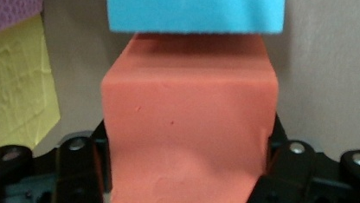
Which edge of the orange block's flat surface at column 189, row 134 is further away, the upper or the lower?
The lower edge
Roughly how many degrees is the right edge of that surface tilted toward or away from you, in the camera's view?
Toward me by 3 deg
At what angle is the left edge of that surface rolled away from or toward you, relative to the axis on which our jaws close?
Toward me by 2 deg
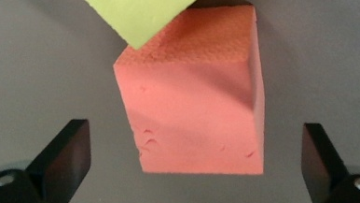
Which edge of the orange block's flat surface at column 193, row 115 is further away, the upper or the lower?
The lower edge
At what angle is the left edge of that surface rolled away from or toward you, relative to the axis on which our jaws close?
Away from me by 8 deg
